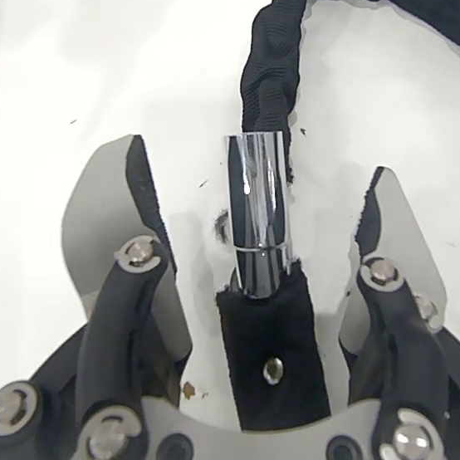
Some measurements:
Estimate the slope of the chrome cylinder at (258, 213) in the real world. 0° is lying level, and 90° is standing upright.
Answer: 20 deg
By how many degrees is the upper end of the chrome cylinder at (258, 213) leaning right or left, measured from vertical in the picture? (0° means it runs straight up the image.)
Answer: 4 deg left
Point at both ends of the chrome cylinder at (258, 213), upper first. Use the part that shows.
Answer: (252, 132) and (264, 298)
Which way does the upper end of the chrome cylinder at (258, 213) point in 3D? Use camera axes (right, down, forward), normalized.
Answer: [-0.07, -1.00, -0.02]
